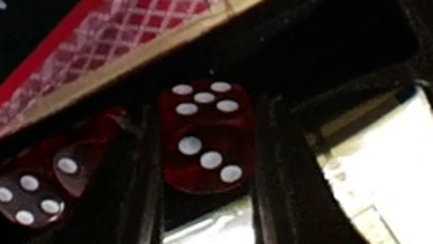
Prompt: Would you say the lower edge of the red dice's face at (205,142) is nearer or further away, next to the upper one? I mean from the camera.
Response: Further away

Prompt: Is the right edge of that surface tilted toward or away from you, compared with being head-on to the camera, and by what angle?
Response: Away by 6°

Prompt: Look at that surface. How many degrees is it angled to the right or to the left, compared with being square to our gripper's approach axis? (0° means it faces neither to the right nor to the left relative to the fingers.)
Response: Right by 7°

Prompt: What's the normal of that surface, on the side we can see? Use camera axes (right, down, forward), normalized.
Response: (0.11, 0.33, -0.94)

